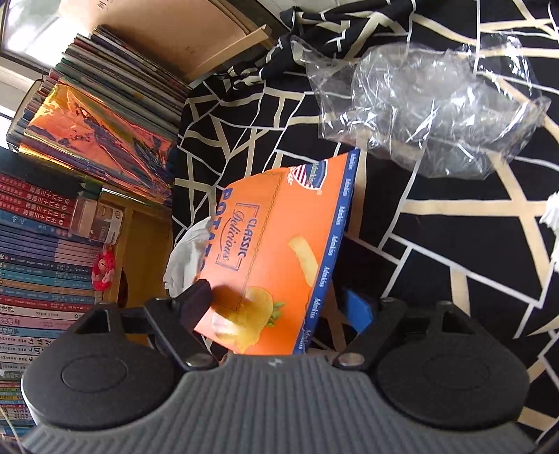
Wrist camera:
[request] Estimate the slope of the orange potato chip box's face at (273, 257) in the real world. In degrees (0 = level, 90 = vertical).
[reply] 16°
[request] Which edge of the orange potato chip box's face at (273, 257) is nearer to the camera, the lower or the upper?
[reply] the lower edge
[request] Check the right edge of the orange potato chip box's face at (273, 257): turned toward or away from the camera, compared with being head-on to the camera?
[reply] toward the camera
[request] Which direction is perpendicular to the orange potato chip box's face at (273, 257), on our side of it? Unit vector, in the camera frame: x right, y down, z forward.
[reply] (-0.41, -0.33, -0.85)
